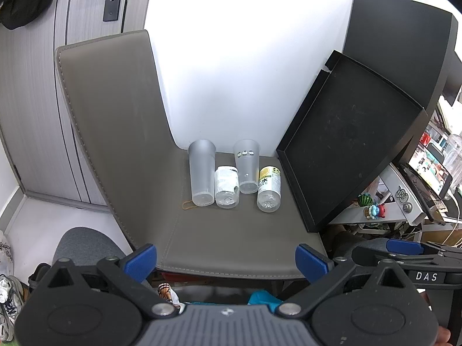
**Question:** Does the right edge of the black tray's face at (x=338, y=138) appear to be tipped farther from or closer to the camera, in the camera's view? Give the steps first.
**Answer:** Normal (right, down, forward): (-0.93, -0.18, -0.32)
Result: closer to the camera

